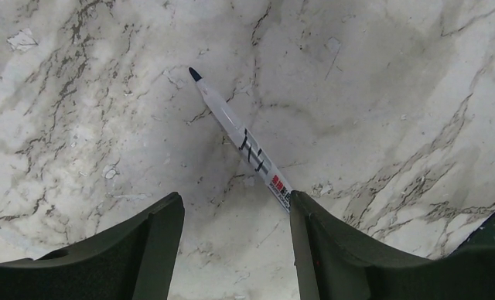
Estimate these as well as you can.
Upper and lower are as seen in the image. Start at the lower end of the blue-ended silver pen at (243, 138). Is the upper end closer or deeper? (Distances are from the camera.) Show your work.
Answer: Ends: upper (189, 67); lower (294, 207)
Axis, lower to upper (right, down, forward): x=-0.57, y=-0.75, z=-0.33
Result: Closer
